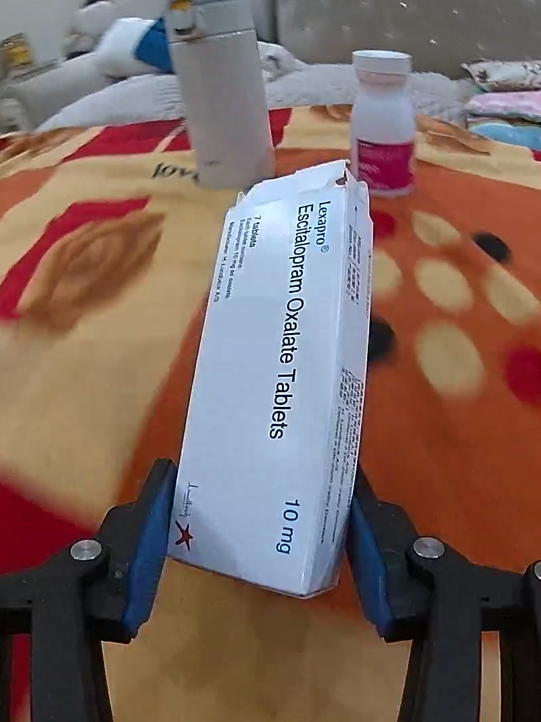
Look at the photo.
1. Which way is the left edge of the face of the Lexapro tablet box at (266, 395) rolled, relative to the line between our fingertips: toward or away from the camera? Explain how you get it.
Normal (right, down, forward): x=-0.48, y=-0.30, z=-0.82
Line between the fingertips: x=1.00, y=0.00, z=0.06
Result: Away from the camera.
